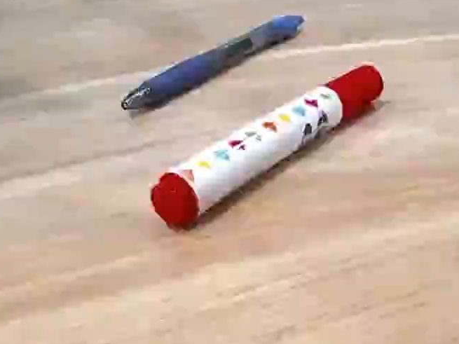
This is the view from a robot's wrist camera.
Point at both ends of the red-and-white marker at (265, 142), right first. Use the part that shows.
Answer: (380, 75) and (155, 210)
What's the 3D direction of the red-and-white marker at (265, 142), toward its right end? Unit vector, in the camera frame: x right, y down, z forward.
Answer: (0.63, -0.38, 0.67)
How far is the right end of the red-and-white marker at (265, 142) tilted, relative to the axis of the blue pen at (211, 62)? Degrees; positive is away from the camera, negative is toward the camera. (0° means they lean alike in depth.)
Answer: -3
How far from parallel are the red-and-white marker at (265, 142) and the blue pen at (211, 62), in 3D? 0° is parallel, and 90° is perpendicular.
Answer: 4°
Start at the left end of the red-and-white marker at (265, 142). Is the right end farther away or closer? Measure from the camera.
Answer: farther away
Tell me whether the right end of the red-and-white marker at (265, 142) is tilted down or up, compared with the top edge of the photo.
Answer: up
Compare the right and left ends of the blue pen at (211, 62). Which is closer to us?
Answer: left
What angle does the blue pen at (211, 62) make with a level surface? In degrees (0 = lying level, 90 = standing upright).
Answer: 0°
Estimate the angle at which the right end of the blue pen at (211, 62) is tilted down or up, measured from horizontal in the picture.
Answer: up by 27°
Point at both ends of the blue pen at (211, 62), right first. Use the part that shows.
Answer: (302, 17) and (123, 109)
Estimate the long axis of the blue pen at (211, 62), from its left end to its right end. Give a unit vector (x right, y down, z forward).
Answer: (0.58, -0.40, 0.71)
